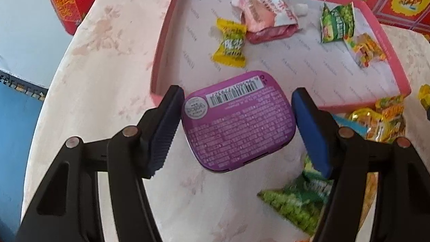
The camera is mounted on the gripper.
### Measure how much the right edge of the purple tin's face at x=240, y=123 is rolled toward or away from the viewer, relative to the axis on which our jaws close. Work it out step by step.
Normal (right, down, forward): [-0.06, -0.14, -0.99]
Line between the fingertips: [1.00, 0.02, -0.08]
Result: 1° away.

